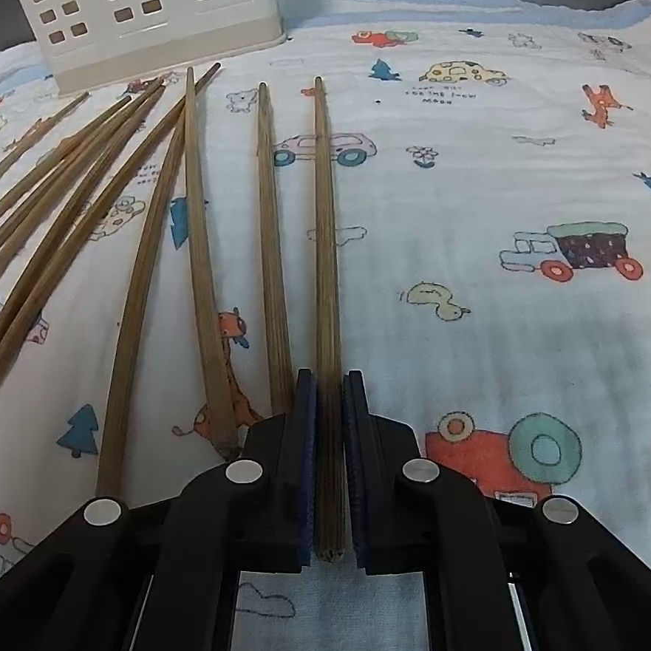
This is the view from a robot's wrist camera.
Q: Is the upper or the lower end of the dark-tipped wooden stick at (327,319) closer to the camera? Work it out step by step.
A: Ends: upper (321,77); lower (332,560)
Axis, lower to upper (right, down, forward): (-0.02, -0.84, 0.53)
Result: lower
